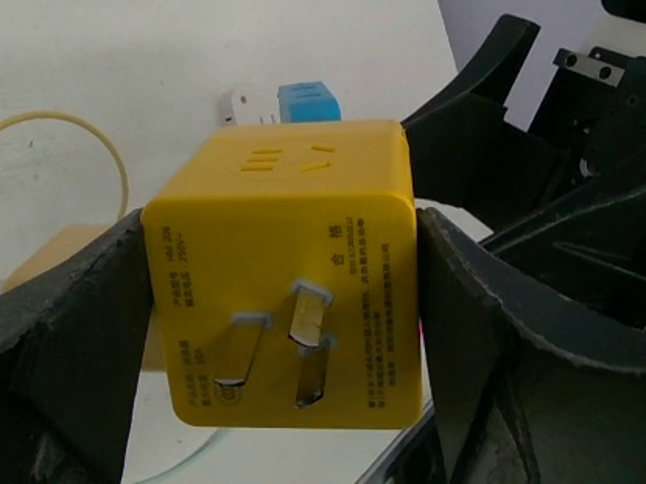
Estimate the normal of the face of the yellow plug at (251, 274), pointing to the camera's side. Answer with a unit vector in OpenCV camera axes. [-0.10, 0.39, -0.92]
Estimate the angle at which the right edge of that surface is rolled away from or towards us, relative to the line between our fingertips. towards by 6°
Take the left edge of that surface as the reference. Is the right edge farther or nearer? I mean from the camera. nearer
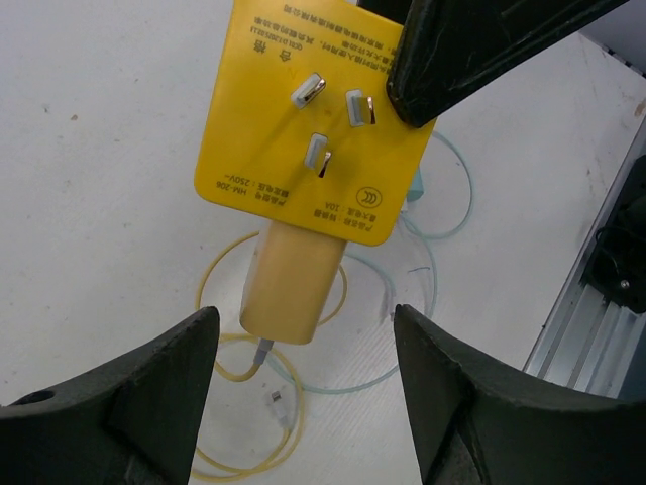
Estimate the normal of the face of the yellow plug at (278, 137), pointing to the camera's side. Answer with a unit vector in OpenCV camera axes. [0.04, 0.35, -0.94]
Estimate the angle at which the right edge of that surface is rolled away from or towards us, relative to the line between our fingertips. away by 2°
